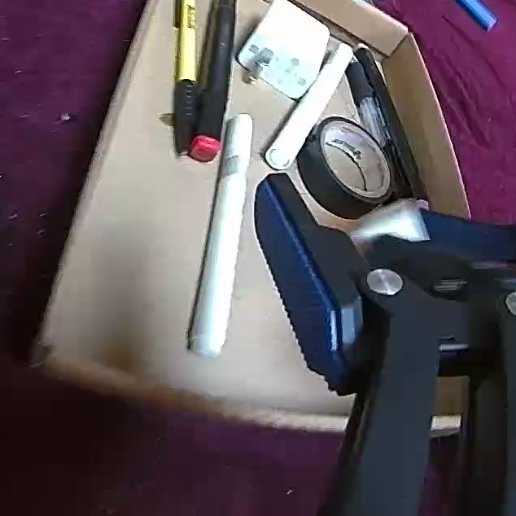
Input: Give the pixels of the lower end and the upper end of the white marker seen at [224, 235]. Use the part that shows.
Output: [203, 355] and [240, 113]
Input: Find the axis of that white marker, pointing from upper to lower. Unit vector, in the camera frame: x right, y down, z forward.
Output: x=-0.08, y=0.88, z=-0.47
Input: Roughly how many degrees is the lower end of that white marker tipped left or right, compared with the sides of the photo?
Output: Left by 9 deg.
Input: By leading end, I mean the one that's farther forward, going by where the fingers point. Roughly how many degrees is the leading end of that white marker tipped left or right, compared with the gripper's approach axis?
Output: Right by 16 deg.
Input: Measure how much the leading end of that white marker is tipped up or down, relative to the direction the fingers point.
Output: Up by 25 deg.
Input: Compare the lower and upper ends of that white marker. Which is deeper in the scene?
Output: Upper.
